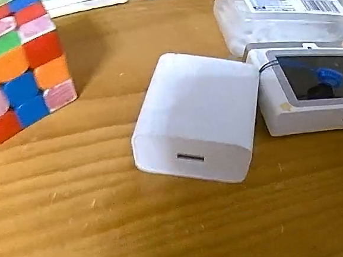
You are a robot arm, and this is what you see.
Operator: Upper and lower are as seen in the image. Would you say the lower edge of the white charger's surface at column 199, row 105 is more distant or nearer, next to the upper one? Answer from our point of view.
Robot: nearer
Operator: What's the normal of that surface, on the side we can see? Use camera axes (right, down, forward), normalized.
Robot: [-0.04, -0.61, -0.79]
